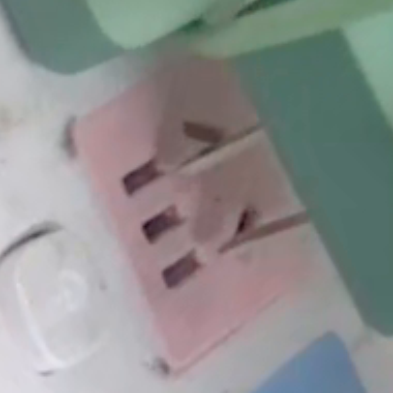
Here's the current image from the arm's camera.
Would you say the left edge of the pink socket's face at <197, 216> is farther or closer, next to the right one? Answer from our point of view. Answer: Closer
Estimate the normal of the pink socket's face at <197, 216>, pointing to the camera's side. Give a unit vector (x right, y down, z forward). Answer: x=0.74, y=-0.20, z=-0.65
